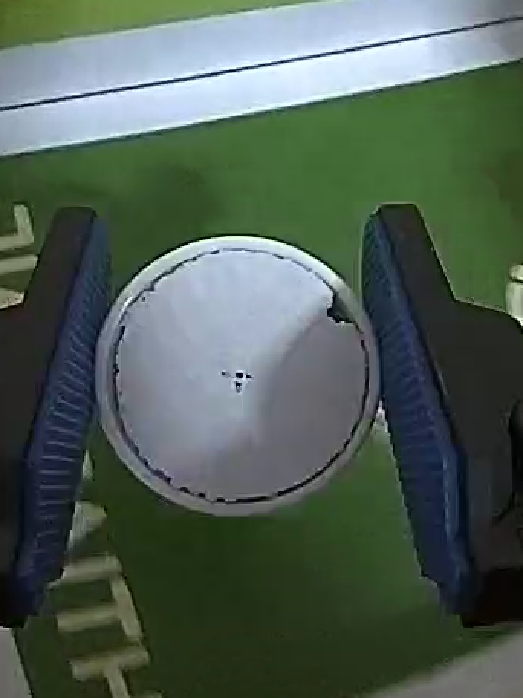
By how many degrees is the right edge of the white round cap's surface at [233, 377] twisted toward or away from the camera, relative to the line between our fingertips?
Away by 3 degrees
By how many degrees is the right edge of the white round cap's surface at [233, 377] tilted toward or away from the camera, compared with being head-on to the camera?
Away by 5 degrees
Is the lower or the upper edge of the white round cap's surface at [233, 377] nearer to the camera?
Lower
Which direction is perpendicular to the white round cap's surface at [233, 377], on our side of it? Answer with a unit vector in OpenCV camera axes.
[0.11, -0.23, -0.97]
